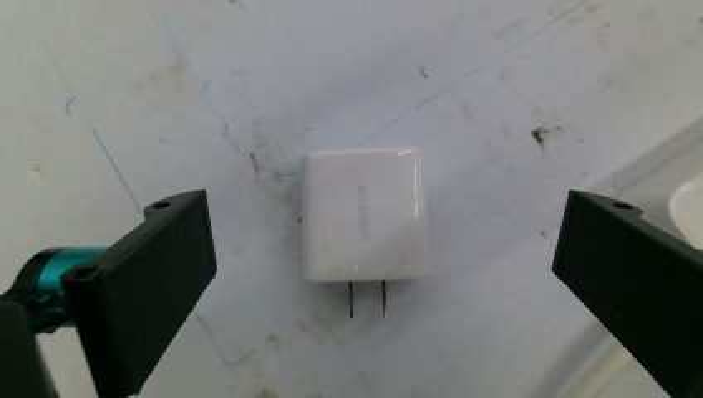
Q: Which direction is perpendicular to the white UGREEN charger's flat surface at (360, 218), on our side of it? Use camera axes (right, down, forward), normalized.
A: [-0.06, -0.15, -0.99]
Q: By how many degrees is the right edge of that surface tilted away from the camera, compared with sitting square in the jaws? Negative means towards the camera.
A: -4
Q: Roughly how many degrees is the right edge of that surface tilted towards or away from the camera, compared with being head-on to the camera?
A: towards the camera by 2 degrees
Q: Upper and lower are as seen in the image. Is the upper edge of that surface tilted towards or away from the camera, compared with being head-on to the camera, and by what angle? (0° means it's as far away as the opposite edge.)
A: away from the camera by 6 degrees
